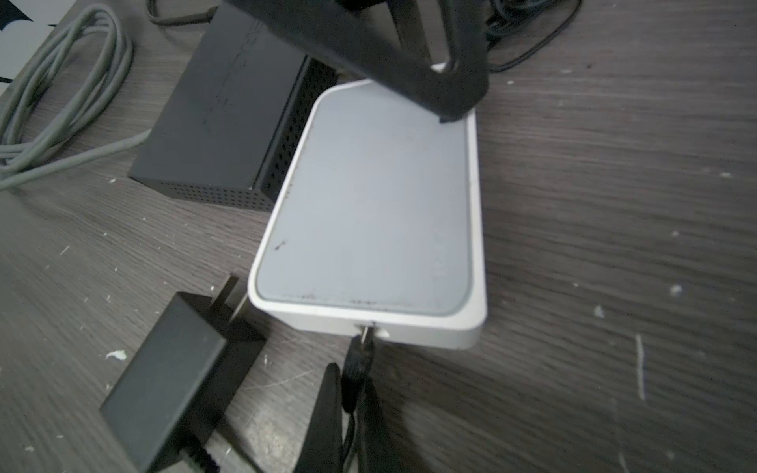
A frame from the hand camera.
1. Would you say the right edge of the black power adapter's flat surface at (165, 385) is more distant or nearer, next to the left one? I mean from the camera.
nearer
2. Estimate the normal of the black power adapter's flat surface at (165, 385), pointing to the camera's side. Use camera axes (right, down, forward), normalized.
[-0.27, -0.34, -0.90]
